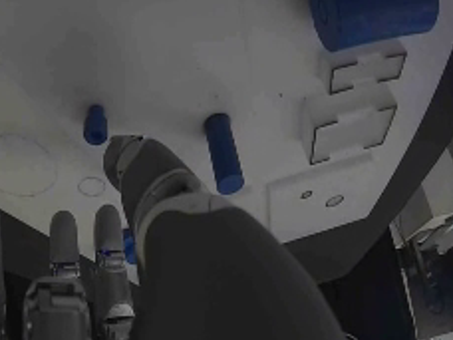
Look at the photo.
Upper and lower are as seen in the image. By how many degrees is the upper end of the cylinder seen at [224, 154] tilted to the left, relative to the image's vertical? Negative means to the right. 13
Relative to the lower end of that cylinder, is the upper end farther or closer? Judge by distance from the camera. farther
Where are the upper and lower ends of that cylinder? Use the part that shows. [214, 114] and [233, 193]
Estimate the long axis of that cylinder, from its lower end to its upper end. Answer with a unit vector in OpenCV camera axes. x=-0.23, y=-0.84, z=0.49
